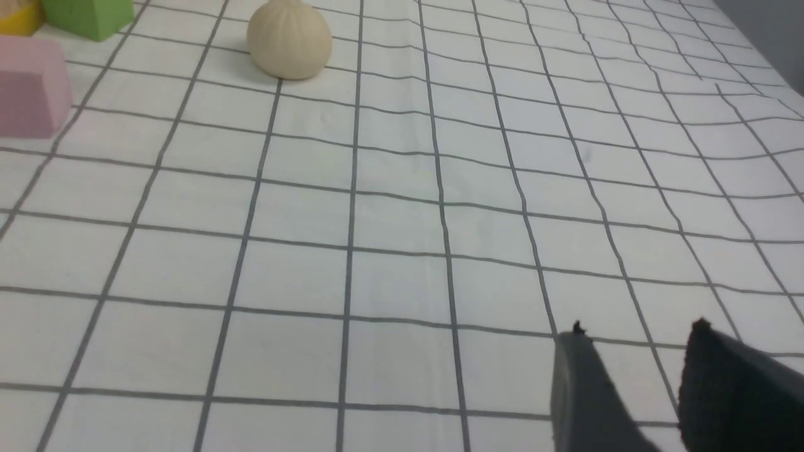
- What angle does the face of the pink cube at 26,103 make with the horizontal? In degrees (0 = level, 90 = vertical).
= 89 degrees
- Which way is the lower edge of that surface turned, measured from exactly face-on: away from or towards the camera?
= Away
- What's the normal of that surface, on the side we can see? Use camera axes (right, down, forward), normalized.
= [0.21, 0.71, -0.67]
